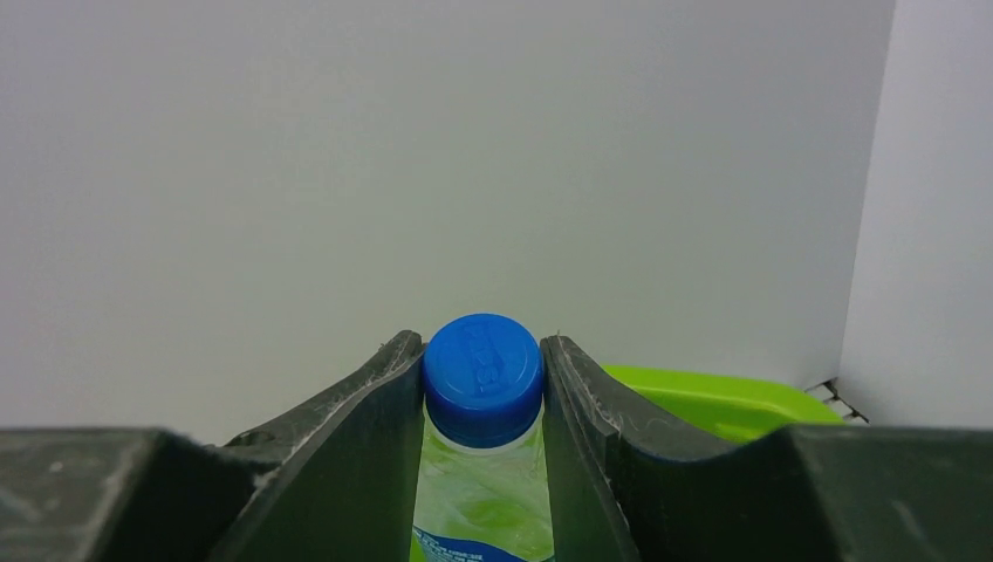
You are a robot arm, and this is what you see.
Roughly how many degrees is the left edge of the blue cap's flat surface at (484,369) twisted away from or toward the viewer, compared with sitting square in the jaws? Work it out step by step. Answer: Normal (right, down, forward): x=0.00, y=-0.64, z=-0.77
Line between the fingertips: x=1.00, y=0.00, z=0.01
Result: 0 degrees
